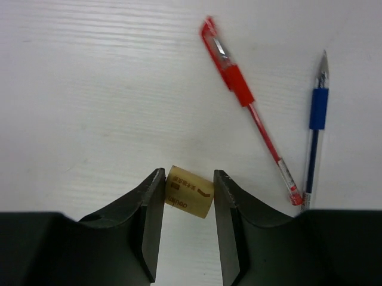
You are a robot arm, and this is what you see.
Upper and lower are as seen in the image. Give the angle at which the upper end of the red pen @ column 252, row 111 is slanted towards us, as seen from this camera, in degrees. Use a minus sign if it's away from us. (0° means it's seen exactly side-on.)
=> 10
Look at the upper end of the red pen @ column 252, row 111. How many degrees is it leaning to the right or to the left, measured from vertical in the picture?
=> left by 29 degrees
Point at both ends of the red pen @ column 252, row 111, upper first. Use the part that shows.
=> column 202, row 20 and column 302, row 203
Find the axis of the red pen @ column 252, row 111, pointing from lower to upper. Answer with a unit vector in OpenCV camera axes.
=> (-0.51, -0.85, -0.14)
